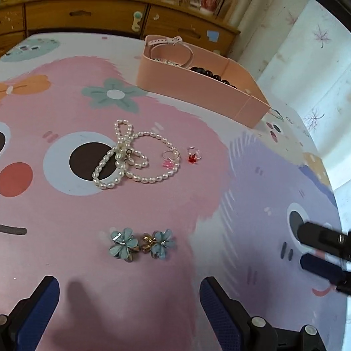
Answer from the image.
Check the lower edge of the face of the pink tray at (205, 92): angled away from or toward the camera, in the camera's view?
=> Away
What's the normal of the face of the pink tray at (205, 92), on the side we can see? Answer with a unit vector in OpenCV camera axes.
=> [-0.03, 0.82, -0.57]
